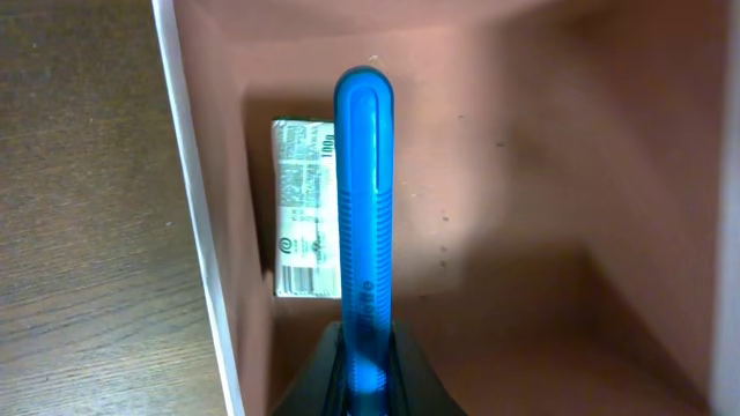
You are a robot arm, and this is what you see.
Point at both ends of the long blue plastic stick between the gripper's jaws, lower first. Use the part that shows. <366, 415> and <366, 67>
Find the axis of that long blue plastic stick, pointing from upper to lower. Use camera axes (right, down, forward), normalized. x=0.00, y=0.95, z=0.30
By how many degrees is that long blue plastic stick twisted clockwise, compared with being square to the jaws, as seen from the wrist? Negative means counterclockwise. 0
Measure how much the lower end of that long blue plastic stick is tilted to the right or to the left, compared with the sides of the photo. 0°.
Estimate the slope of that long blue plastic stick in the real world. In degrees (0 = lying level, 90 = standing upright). 9°.
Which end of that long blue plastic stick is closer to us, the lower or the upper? Upper.
